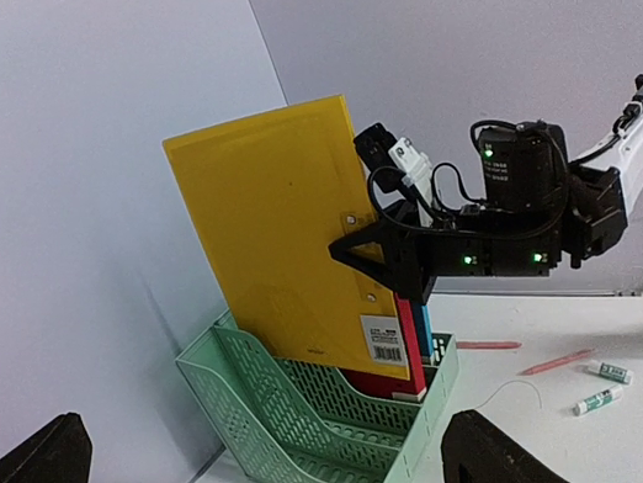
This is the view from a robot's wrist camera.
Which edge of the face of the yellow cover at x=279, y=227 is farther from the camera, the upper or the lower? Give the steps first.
Normal (right, down, forward): [-0.44, 0.48, -0.76]
Result: The lower edge.
